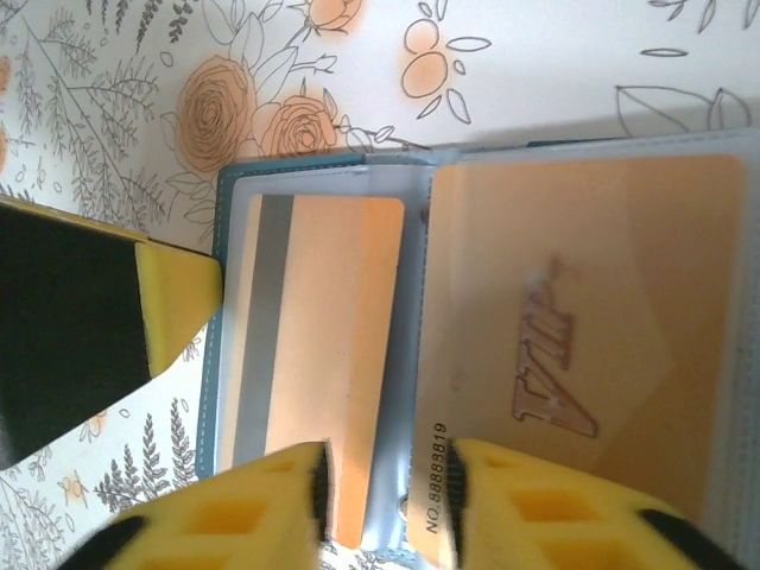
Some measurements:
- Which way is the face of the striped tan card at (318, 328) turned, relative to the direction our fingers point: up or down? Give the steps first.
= Normal (right, down, forward): (-0.58, 0.00, -0.81)
Fingers: (0.00, -0.42, 0.91)
Result: up
